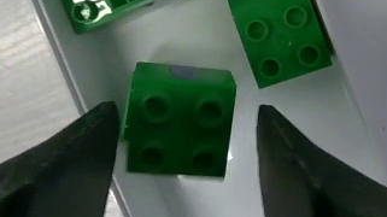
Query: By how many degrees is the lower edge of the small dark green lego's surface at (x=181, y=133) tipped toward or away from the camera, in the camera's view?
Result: 9 degrees away
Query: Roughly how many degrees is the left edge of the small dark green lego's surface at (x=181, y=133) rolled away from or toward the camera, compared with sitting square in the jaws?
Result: 3 degrees toward
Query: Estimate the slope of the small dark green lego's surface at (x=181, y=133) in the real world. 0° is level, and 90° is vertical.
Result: 15 degrees
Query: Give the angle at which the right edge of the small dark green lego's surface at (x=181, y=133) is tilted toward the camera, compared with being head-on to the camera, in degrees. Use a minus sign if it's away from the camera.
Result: 0
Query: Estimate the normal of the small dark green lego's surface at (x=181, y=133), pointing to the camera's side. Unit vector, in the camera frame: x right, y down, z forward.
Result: (0.02, 0.10, -0.99)
